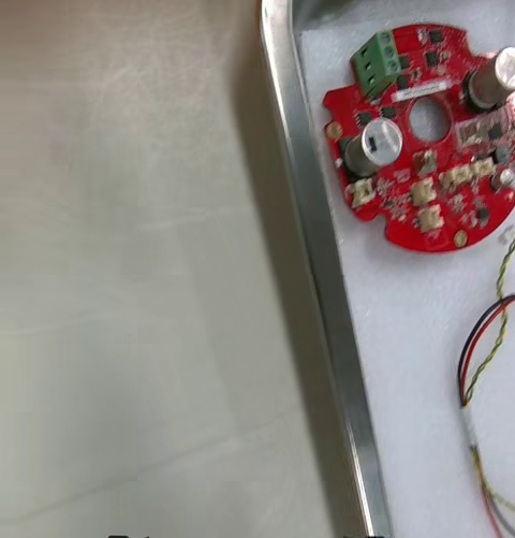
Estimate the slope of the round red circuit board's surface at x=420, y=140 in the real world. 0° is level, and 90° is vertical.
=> 11°
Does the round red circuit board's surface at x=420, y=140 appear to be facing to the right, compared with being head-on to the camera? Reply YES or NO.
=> YES
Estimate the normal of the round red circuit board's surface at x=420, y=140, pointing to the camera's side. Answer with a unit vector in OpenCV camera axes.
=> (0.17, -0.06, -0.98)
